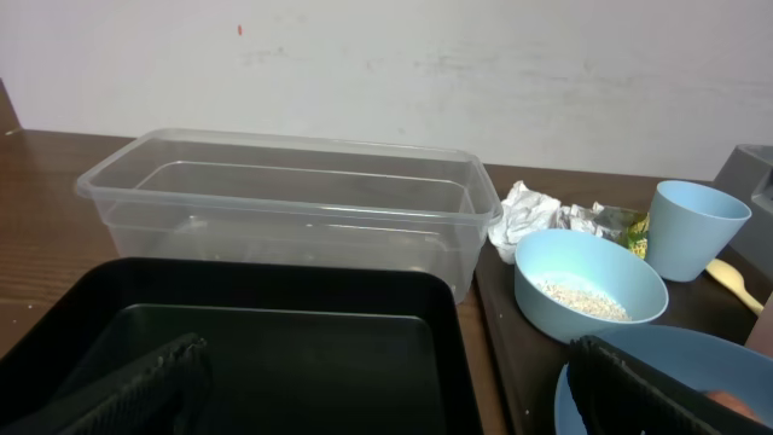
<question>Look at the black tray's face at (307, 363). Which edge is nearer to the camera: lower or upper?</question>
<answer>Lower</answer>
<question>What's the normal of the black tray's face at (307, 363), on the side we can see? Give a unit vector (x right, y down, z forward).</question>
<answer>[0.08, -0.85, -0.53]</answer>
